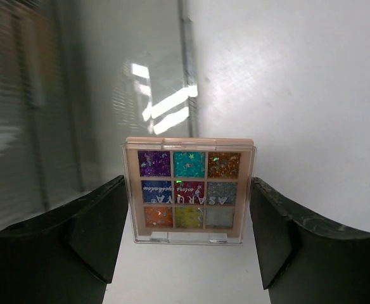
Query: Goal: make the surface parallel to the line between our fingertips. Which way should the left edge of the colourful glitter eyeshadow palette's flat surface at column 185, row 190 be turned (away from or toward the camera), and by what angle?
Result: Turn it 1° away from the camera.
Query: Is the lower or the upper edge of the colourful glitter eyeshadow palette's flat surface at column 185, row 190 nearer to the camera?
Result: Upper.
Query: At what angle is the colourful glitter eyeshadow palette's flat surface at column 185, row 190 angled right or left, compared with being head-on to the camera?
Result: 3° left.
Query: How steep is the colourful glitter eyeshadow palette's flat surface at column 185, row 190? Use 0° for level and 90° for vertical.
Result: 20°.
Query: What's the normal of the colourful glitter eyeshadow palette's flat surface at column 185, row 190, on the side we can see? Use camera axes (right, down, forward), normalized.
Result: x=-0.05, y=0.42, z=-0.91
